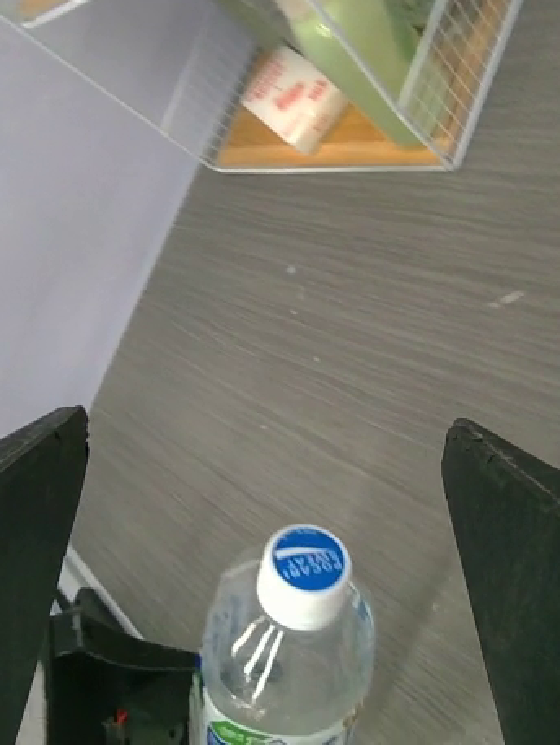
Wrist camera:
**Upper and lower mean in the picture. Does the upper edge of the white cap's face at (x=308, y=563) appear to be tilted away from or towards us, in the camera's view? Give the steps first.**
Normal (right, down, forward): (0.11, -0.76, -0.64)
Result: Away.

